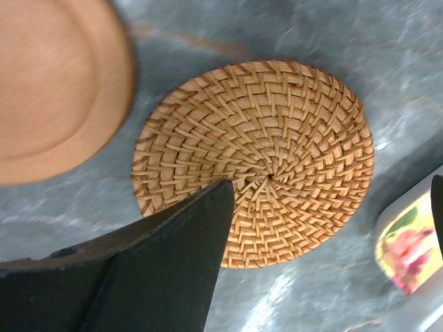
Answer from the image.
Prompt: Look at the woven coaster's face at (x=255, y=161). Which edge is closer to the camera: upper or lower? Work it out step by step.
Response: Normal (right, down, forward): [0.02, 0.48, -0.88]
Result: the upper edge

